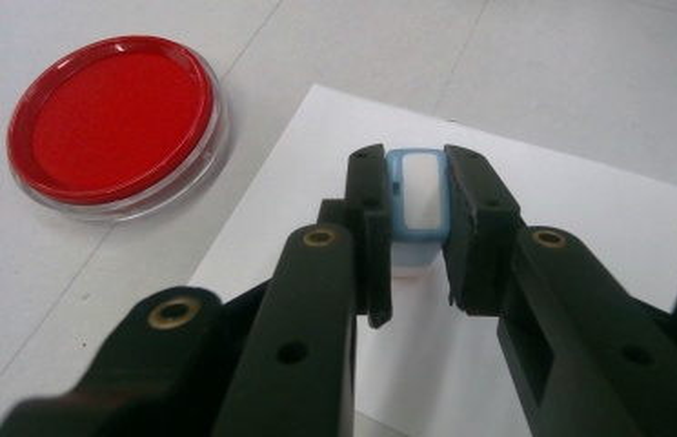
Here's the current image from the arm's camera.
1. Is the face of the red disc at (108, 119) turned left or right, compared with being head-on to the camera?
left
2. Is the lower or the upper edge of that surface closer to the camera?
the lower edge
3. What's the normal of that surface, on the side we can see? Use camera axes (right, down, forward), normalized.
[-0.15, -0.38, -0.91]
